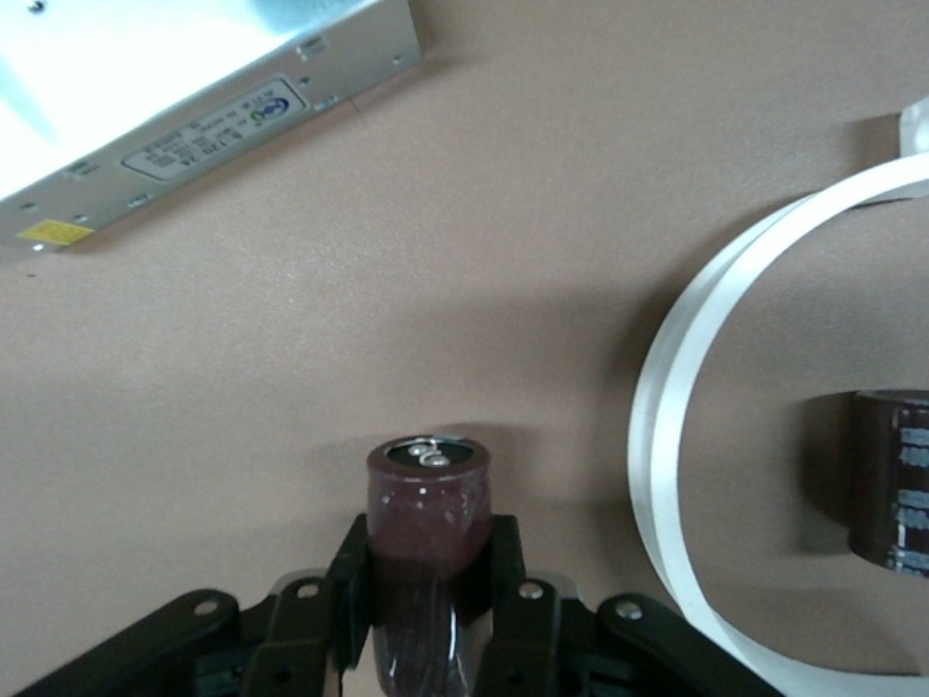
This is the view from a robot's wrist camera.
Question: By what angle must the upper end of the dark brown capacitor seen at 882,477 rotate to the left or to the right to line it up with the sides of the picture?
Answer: Turn it right by 1 degree

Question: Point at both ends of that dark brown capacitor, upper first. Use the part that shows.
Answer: 880,389 and 884,569

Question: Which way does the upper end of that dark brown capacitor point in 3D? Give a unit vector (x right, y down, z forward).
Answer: [-0.01, -1.00, 0.03]

